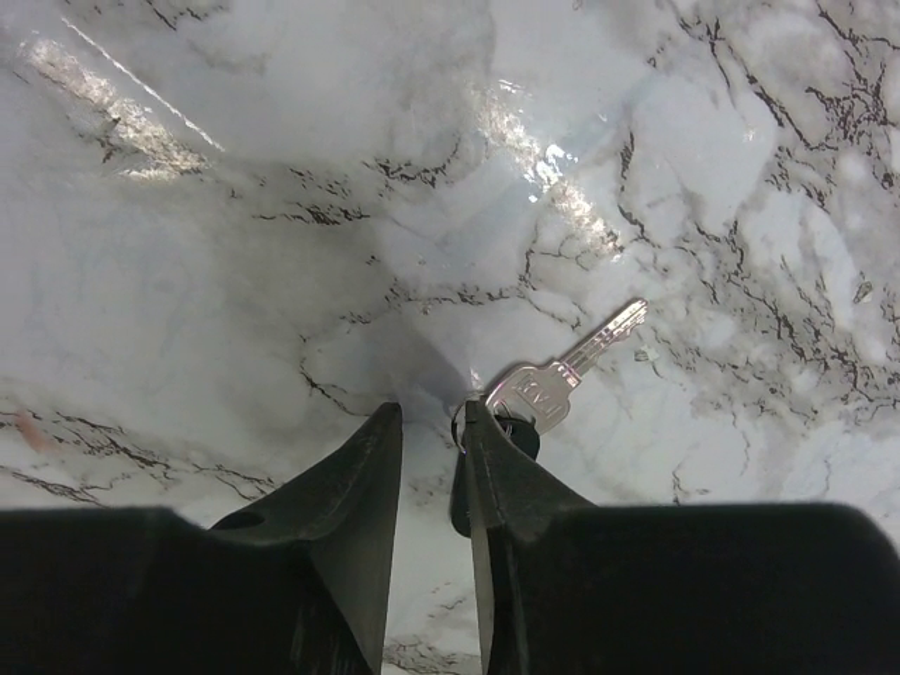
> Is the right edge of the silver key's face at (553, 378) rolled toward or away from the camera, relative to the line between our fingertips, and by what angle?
Away from the camera by 10 degrees
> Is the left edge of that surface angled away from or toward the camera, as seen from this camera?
Toward the camera
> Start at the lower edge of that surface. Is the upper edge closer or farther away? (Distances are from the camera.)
Closer
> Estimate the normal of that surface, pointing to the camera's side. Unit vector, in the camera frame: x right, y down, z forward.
x=0.17, y=0.46, z=-0.87
